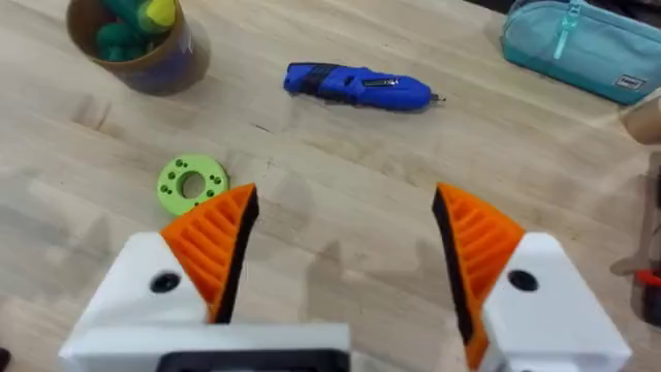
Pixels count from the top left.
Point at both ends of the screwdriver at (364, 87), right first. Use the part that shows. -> (445, 101) and (285, 74)
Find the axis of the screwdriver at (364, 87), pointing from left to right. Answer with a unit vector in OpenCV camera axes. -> x=0.98, y=0.17, z=-0.04
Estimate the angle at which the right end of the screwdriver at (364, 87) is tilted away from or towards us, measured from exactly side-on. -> 0 deg
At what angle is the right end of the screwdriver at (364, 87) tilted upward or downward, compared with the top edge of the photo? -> down by 9 deg
